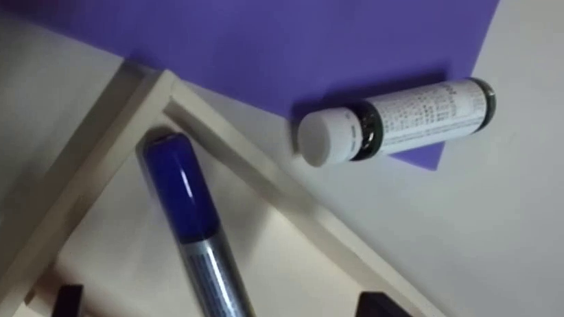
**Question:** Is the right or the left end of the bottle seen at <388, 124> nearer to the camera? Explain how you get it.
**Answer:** Ends: right <495, 99>; left <298, 145>
Axis, left to right (right, down, forward): (0.86, -0.19, 0.47)
Result: The left end

